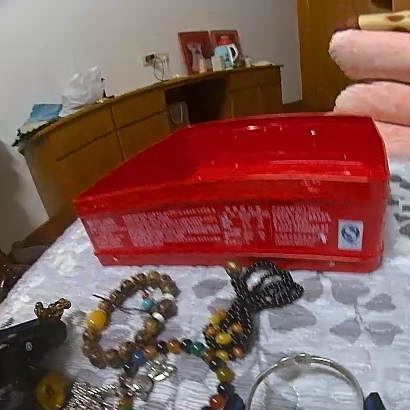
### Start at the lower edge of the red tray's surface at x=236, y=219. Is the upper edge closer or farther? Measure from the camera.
Closer

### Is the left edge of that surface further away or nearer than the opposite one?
Further away

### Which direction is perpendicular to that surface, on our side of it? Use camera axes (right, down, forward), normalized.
[-0.39, 0.45, -0.81]

